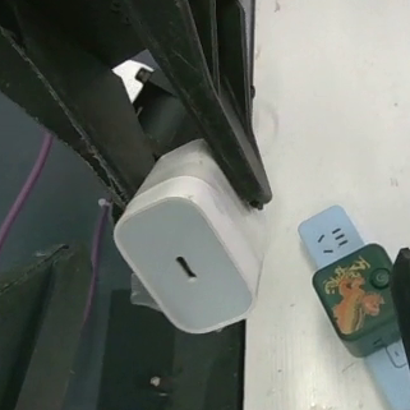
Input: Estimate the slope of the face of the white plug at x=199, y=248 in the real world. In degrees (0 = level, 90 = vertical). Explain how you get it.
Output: Normal (right, down, forward): (-0.12, 0.47, -0.87)
Up: (-0.37, -0.45, -0.81)
Result: 57°
